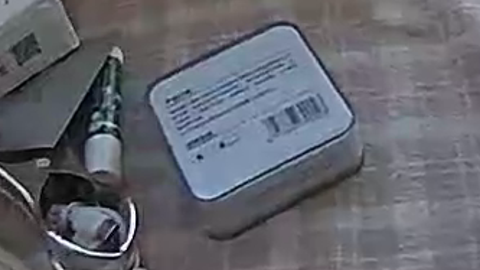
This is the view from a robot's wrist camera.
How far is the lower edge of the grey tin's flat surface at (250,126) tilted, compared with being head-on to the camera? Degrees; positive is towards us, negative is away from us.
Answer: 39
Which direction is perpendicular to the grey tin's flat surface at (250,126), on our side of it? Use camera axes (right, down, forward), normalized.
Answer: [-0.22, -0.61, -0.76]
